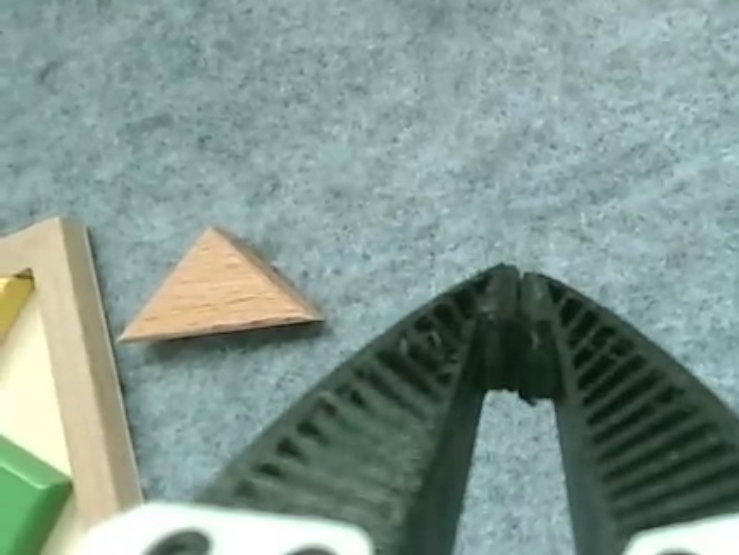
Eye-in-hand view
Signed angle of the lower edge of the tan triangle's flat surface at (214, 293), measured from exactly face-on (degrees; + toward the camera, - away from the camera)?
4
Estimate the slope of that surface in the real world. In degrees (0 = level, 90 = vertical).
2 degrees
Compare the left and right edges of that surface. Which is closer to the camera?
the right edge
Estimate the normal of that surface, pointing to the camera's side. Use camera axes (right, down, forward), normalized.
[-0.34, -0.06, -0.94]
